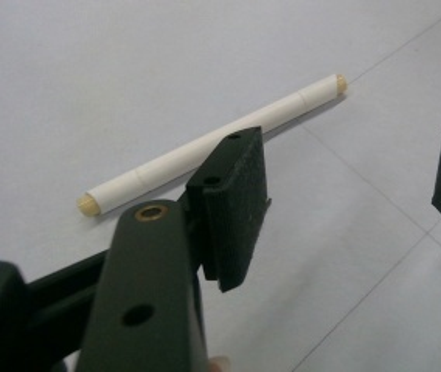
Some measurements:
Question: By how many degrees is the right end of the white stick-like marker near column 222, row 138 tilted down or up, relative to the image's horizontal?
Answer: up by 26 degrees

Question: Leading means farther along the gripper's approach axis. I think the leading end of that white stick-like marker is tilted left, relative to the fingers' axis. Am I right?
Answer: no

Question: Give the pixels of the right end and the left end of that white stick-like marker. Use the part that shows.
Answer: column 344, row 78 and column 80, row 209

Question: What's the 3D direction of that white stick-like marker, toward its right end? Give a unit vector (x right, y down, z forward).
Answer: [0.87, -0.49, -0.02]

